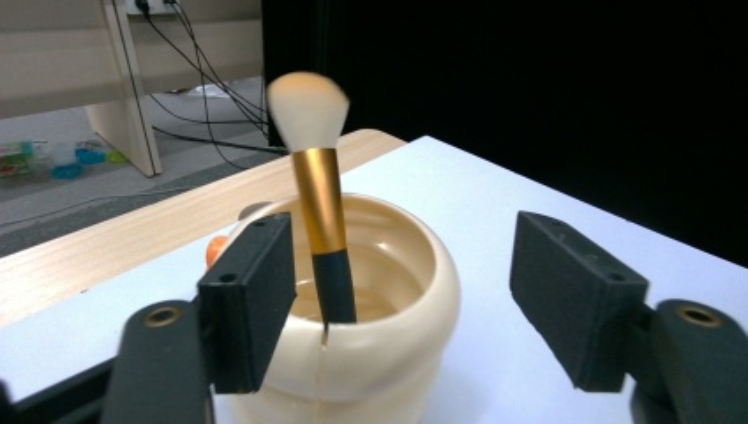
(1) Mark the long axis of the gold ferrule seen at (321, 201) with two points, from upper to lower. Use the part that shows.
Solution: (313, 148) and (328, 252)
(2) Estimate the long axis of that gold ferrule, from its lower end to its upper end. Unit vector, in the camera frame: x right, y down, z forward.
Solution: (-0.14, -0.99, -0.04)
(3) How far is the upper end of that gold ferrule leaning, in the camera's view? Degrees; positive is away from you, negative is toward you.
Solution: 0
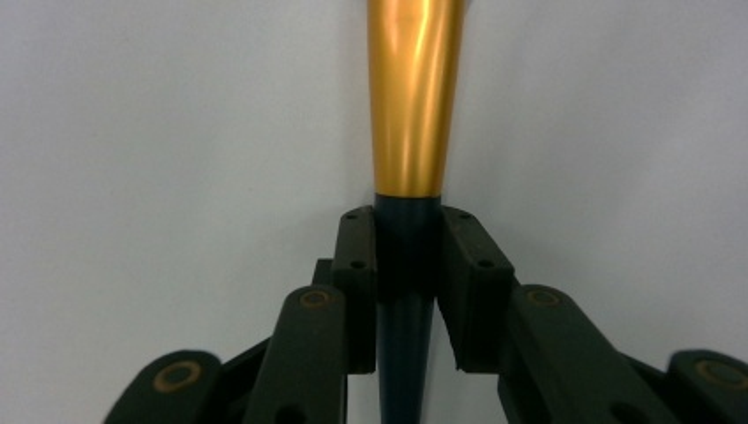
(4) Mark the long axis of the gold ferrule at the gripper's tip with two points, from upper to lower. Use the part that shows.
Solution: (413, 0) and (408, 197)
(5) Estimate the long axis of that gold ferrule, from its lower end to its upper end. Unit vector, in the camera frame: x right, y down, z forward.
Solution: (0.00, -0.95, -0.30)
